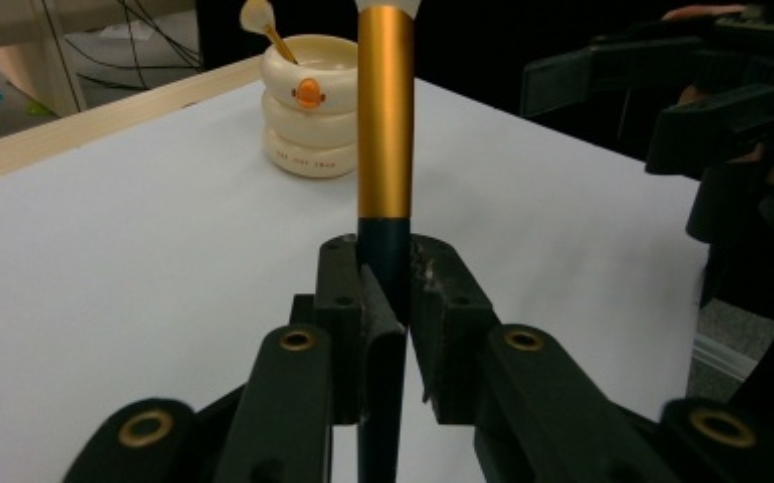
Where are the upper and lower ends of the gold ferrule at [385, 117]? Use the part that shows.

[386, 6] and [383, 216]

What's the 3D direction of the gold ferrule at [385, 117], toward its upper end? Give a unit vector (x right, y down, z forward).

(0.01, -1.00, -0.04)

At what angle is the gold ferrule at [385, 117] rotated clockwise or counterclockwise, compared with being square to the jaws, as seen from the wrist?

1° CW

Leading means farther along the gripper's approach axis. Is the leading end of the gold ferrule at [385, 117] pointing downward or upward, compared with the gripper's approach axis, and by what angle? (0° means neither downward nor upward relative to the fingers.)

75° up

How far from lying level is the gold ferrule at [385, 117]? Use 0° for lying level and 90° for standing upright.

48°

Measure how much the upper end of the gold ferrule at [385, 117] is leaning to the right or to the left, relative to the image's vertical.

1° right

